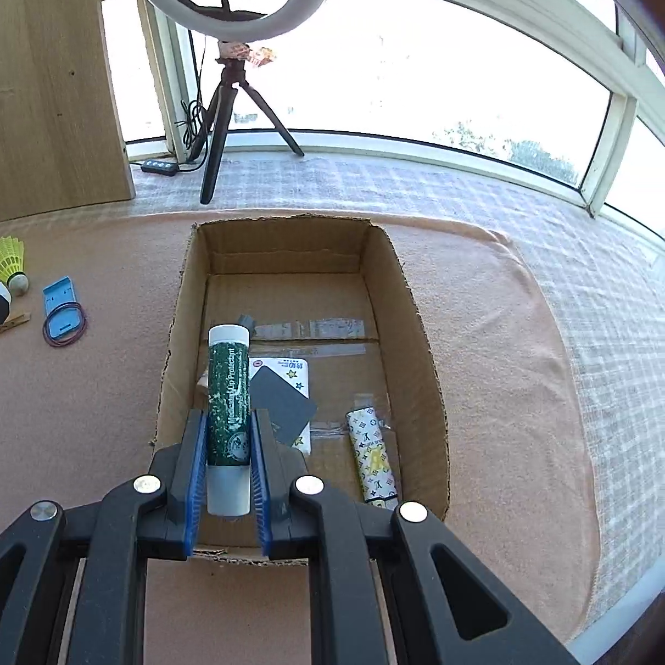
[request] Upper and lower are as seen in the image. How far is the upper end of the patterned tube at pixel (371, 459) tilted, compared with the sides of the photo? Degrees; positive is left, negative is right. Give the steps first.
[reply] Ends: upper (358, 408); lower (382, 510)
Result: 14
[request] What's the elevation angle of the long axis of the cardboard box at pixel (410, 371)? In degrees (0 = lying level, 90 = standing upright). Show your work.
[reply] Ends: upper (368, 226); lower (428, 520)
Axis, lower to upper (right, down, forward): x=-0.12, y=-0.84, z=0.53
Up: x=0.15, y=-0.57, z=-0.81
Result: 2 degrees
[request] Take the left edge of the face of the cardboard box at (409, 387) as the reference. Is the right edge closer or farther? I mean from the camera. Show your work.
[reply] Normal (right, down, forward): x=-0.94, y=-0.08, z=-0.33
Result: closer
